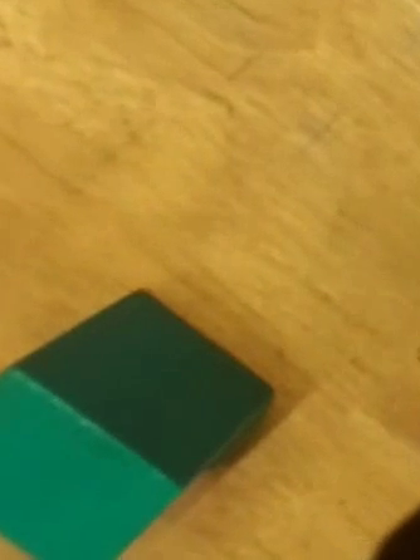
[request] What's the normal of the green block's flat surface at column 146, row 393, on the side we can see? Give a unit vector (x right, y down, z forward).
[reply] (0.50, -0.64, -0.58)
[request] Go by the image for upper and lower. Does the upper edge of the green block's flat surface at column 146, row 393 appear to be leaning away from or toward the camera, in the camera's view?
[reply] away
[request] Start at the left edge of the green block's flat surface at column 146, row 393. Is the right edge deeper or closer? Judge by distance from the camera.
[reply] deeper
